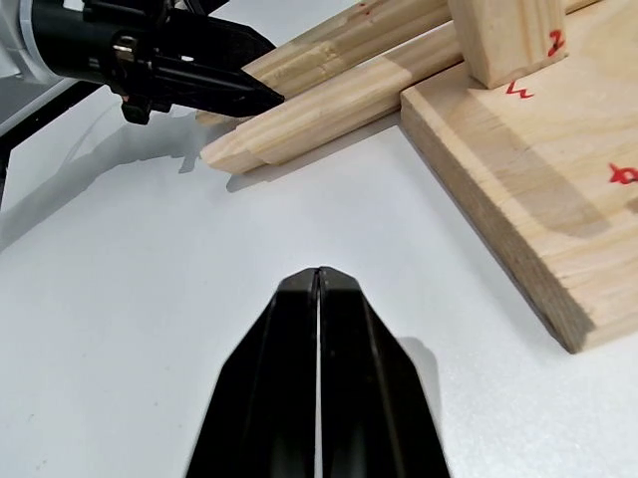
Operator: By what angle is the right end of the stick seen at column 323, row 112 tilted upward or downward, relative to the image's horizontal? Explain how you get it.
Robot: Ends: right column 458, row 43; left column 209, row 170
Result: upward by 27 degrees
